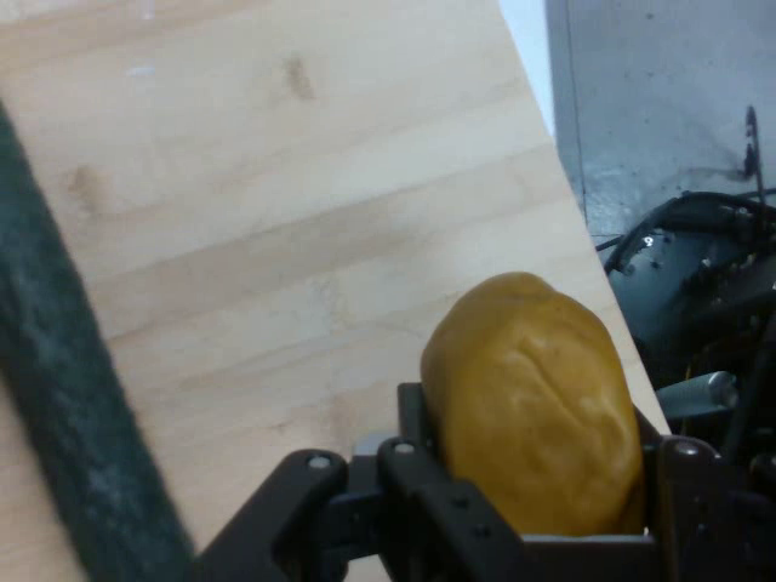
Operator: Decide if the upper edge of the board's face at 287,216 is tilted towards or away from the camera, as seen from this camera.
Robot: away
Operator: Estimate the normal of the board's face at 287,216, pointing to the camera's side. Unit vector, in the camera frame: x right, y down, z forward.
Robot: [0.06, -0.15, -0.99]
